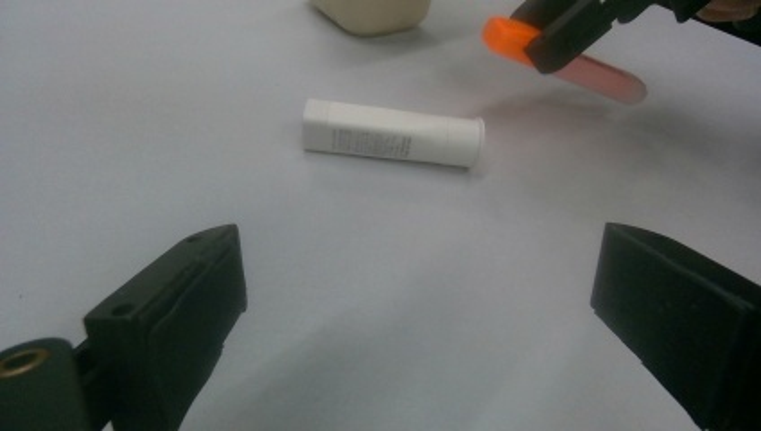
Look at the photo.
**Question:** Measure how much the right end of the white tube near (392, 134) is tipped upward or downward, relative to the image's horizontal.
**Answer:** 7° down

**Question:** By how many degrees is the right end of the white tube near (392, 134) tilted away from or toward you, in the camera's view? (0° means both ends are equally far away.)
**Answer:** 4° away

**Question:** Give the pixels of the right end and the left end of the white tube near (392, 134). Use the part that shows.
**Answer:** (482, 146) and (303, 123)

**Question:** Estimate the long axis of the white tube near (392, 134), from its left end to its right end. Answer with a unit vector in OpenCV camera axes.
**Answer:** x=0.99, y=0.12, z=0.07

